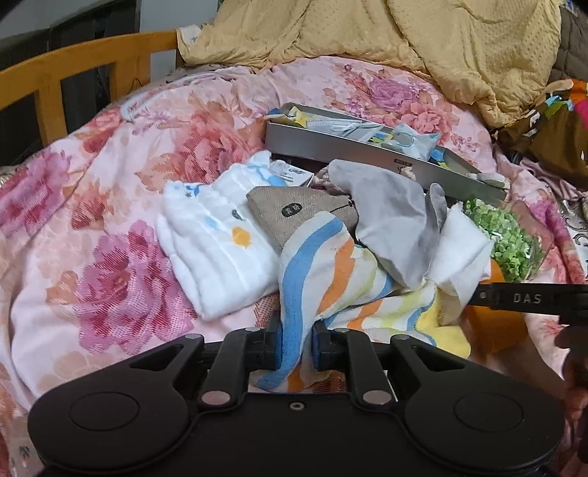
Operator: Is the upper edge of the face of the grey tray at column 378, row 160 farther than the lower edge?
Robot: No.
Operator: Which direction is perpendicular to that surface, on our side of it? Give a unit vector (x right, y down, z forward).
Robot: (-0.11, 0.60, -0.79)
